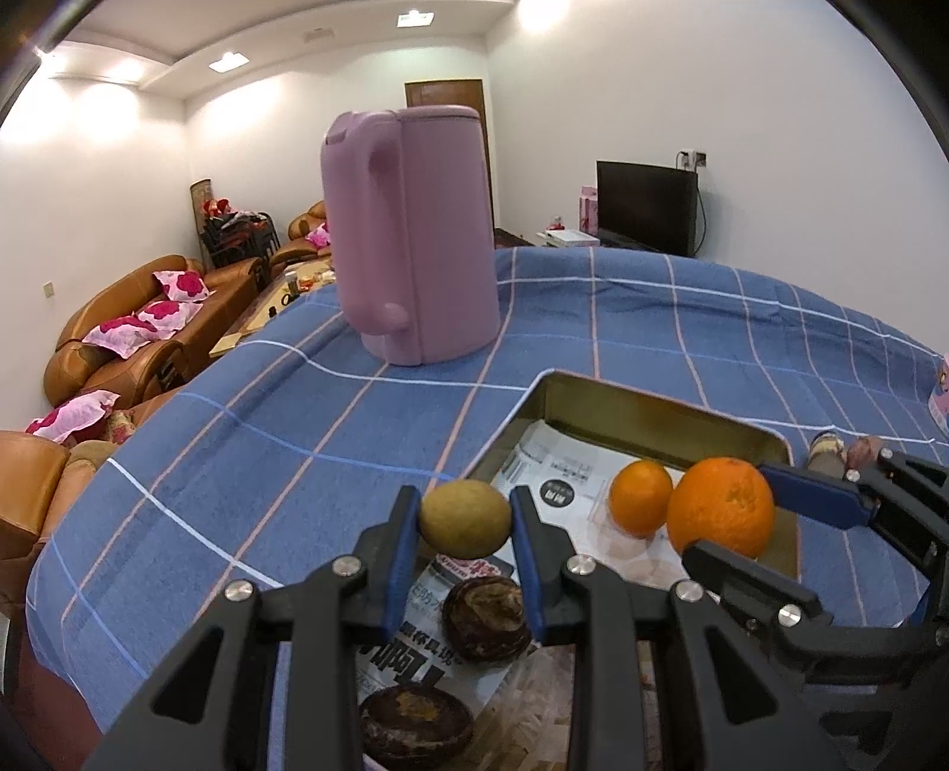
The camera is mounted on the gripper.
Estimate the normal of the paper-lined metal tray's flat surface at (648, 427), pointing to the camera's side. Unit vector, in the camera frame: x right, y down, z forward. (-0.52, 0.57, -0.64)
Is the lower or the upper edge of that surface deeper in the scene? Lower.
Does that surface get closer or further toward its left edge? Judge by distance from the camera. Further.
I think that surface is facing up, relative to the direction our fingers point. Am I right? Nope.
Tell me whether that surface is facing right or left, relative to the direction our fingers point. Left.
